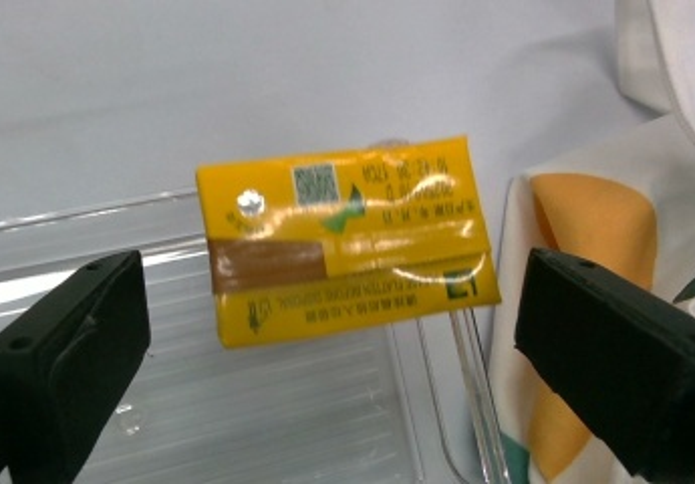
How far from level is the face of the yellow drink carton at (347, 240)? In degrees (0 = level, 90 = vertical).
4°

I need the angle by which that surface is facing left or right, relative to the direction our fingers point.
5° right

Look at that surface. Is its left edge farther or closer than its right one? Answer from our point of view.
closer

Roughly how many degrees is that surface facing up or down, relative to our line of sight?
4° up

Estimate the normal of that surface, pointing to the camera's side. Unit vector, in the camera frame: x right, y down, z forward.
[0.22, -0.07, -0.97]

